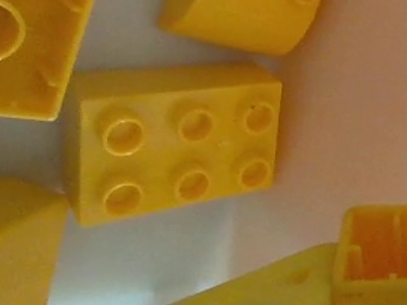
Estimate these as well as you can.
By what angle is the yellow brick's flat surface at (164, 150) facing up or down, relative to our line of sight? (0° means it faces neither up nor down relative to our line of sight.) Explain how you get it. Normal (right, down, forward): x=0.32, y=0.45, z=-0.83
Result: 28 degrees down
